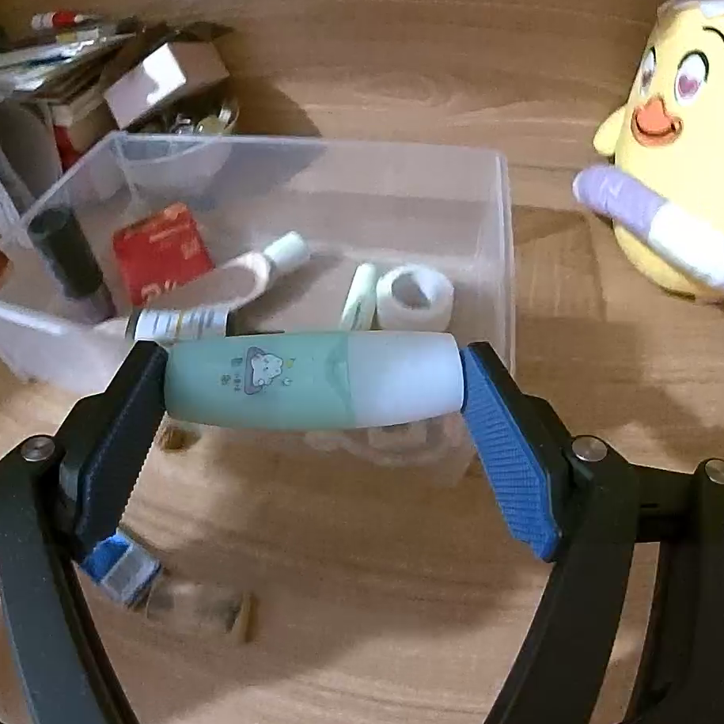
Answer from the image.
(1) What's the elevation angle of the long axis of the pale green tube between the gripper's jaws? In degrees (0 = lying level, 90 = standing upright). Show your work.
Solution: Ends: right (462, 376); left (165, 380)
Axis, left to right (right, down, forward): x=1.00, y=-0.03, z=0.07
Up: x=-0.04, y=-0.58, z=-0.82
Result: 4°
